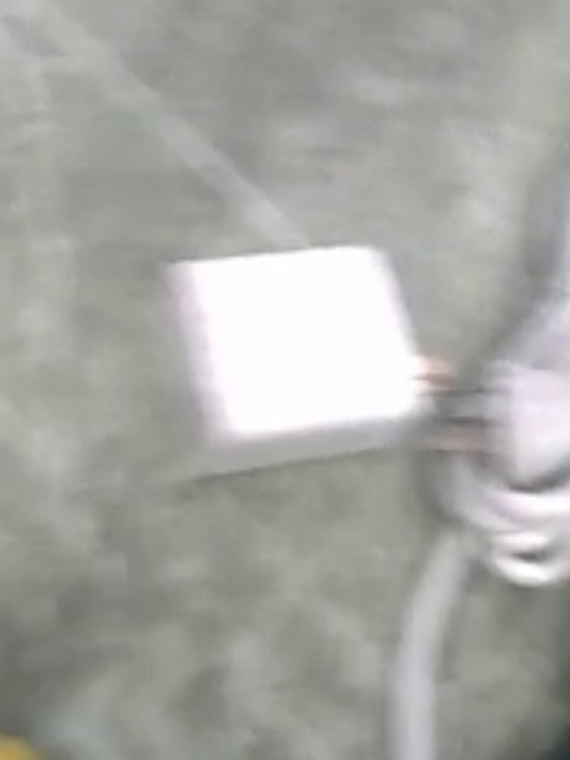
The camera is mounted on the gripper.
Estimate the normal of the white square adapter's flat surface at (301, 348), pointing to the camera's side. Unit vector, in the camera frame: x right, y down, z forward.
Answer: [0.26, -0.42, -0.87]
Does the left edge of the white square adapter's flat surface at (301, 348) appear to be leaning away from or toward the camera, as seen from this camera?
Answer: toward
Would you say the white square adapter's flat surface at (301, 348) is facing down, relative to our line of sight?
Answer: no
